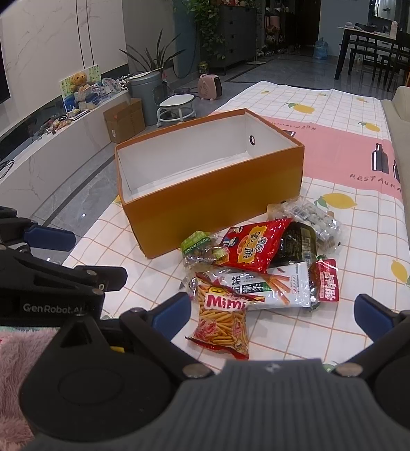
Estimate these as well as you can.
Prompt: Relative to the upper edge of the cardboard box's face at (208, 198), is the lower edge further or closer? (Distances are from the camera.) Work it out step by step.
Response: Normal (right, down, forward): x=0.36, y=0.61, z=-0.71
Result: further

